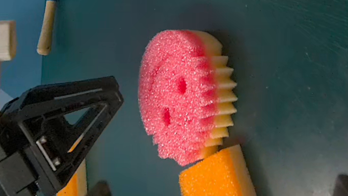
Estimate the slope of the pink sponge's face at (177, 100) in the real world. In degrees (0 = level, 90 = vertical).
1°.
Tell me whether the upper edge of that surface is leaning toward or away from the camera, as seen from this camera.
Toward.
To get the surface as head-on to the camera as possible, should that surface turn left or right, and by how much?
Turn it 53° right.
